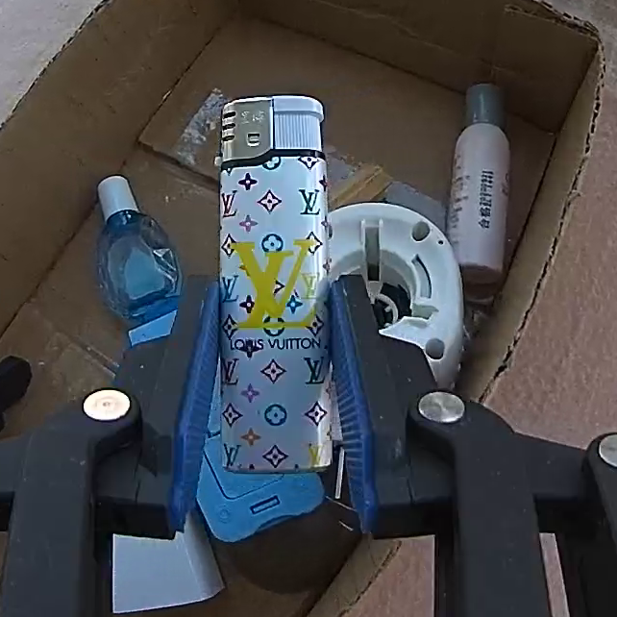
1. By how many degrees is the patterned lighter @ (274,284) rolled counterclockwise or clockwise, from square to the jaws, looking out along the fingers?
4° counterclockwise
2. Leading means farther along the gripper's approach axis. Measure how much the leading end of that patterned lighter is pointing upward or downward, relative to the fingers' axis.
55° upward
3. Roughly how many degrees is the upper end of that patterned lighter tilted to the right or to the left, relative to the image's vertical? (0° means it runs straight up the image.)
3° to the left
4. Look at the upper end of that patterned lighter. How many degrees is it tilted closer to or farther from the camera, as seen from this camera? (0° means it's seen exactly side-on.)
7° farther from the camera
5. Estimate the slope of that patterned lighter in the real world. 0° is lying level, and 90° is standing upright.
10°
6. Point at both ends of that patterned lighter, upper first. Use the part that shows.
(265,95) and (284,472)
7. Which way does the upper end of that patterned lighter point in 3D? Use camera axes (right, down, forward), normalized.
x=-0.06, y=-1.00, z=0.07
